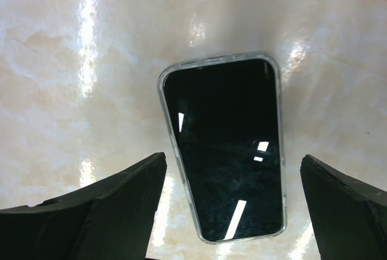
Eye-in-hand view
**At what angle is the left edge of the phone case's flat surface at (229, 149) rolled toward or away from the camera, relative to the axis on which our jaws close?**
3° toward the camera

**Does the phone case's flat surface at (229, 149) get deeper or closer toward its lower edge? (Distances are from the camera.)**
Deeper

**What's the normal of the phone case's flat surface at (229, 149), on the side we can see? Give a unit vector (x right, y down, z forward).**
(-0.10, 0.43, -0.90)

